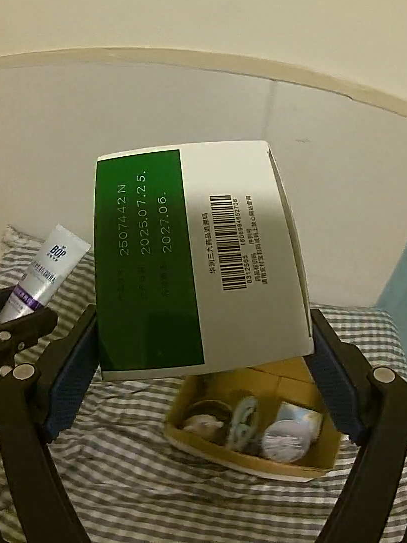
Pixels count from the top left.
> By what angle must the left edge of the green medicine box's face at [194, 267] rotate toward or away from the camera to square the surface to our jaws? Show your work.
Normal (right, down, forward): [-0.01, -0.20, -0.98]
Line between the fingertips: [1.00, 0.00, 0.00]
Result: turn it toward the camera by 1 degree
